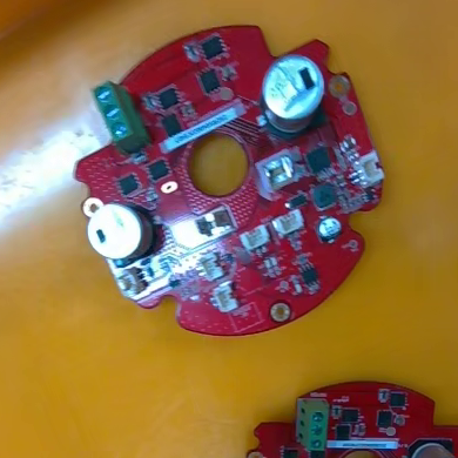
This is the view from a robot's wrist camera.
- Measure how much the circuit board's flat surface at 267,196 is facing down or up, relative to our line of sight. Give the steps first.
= Normal (right, down, forward): [-0.09, -0.06, -0.99]
Result: Up by 7 deg.
